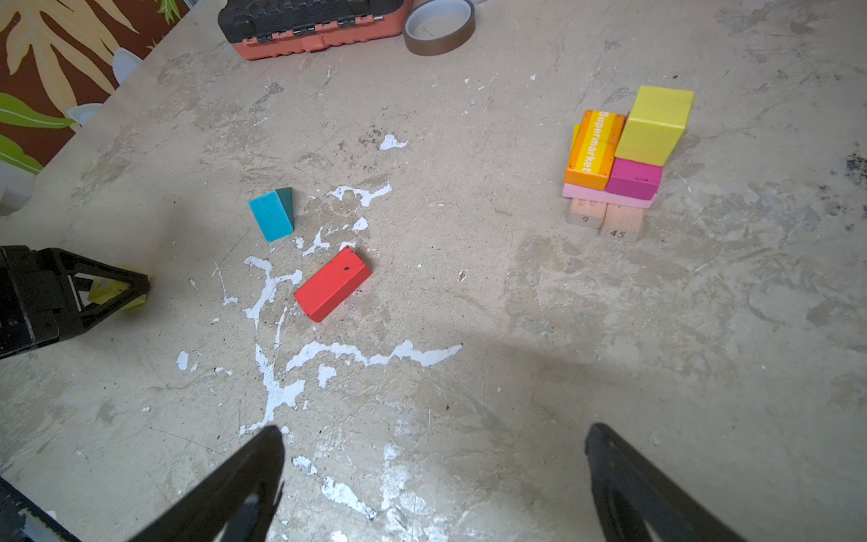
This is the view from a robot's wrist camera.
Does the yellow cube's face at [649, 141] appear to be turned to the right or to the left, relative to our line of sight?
left
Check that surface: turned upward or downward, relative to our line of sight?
down
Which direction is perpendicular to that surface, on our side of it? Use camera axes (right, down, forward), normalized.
[-0.46, 0.83, -0.33]
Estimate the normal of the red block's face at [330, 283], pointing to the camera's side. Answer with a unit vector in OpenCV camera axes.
[-0.21, -0.42, -0.88]
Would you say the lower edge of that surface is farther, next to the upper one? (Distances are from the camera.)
no
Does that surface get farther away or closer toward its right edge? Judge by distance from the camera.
closer
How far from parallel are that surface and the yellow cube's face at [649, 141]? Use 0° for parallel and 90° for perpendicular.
88 degrees
